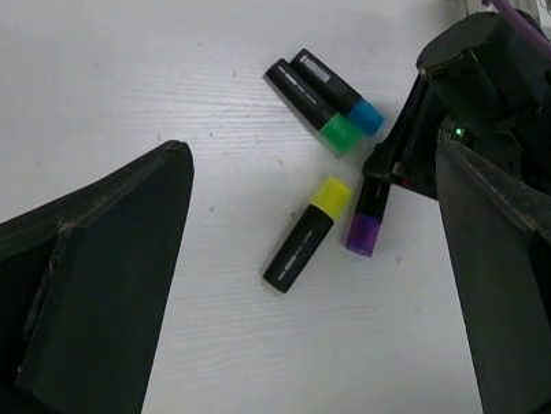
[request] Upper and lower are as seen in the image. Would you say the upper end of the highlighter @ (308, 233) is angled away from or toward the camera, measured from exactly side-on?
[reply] away from the camera
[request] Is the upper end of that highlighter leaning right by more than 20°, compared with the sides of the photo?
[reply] yes
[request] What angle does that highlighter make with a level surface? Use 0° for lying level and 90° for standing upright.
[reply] 2°
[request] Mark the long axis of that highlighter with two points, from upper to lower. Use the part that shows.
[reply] (342, 182) and (272, 286)
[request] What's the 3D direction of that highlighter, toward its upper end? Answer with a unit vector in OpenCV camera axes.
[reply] (0.57, -0.78, 0.26)
